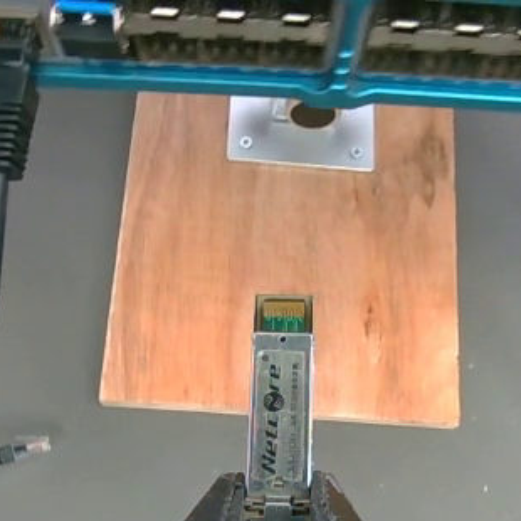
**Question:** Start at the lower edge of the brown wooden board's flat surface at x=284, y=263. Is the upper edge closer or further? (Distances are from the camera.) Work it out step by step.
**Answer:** Normal (right, down, forward): [0.06, -0.42, -0.91]
Result: Further

